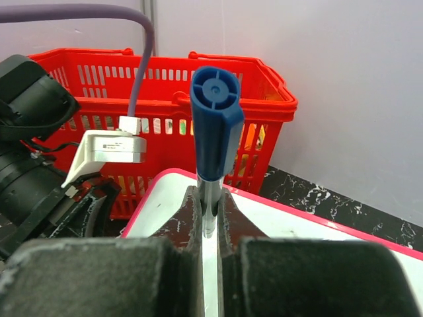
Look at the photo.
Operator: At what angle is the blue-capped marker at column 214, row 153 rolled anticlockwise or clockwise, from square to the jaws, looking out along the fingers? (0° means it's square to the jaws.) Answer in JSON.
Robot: {"direction": "clockwise", "degrees": 3}
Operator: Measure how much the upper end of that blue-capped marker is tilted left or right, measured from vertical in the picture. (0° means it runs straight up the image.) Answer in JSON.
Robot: {"direction": "right", "degrees": 6}
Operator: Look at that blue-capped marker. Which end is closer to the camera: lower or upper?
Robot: Upper.
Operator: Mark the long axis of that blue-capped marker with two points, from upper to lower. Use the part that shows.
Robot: column 223, row 67 and column 206, row 237
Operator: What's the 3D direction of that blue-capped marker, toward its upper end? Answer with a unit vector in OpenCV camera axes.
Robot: x=0.04, y=-0.49, z=-0.87
